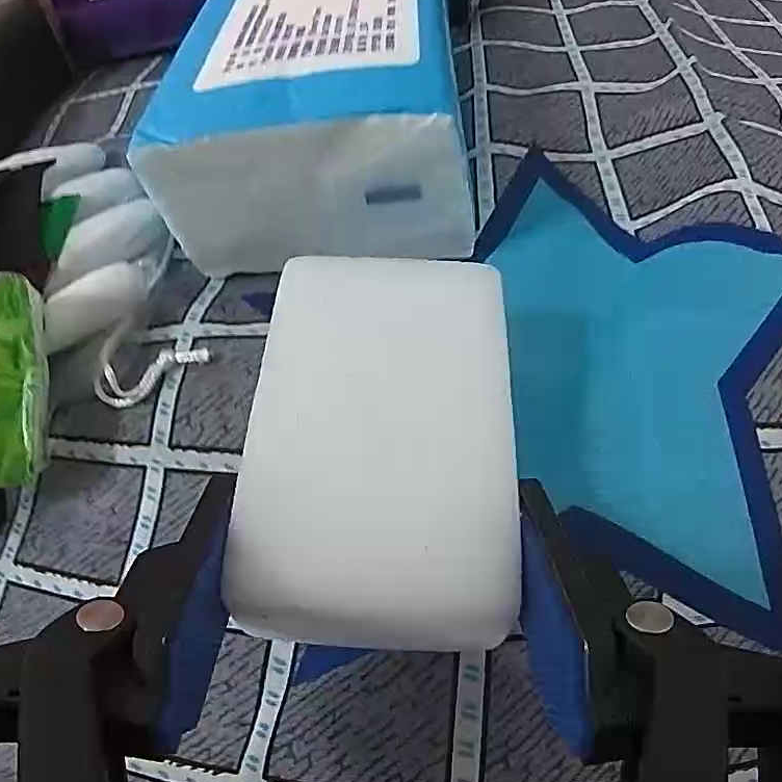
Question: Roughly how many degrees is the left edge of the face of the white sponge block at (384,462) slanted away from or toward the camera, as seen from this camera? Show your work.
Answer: Normal (right, down, forward): x=-0.02, y=-0.54, z=-0.84
Result: Away by 2°

